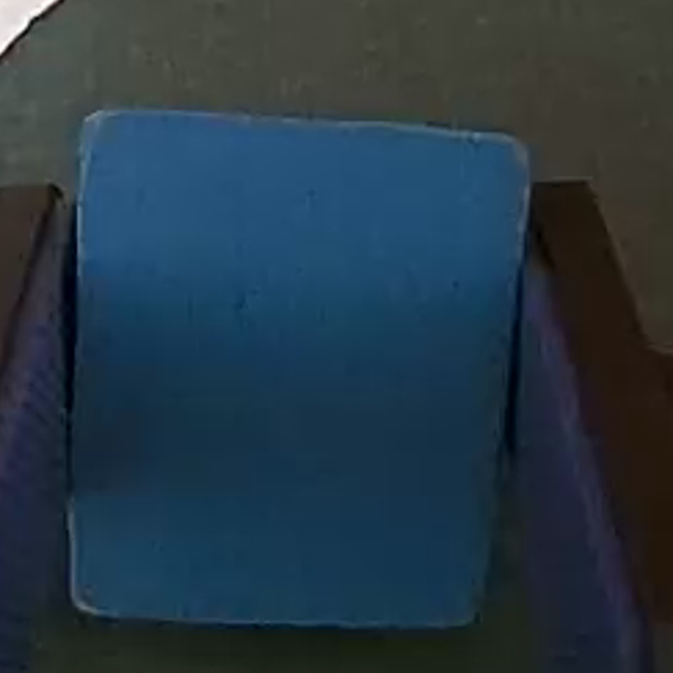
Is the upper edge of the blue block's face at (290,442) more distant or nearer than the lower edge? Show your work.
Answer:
Normal (right, down, forward): (0.01, 0.45, -0.89)
Result: nearer
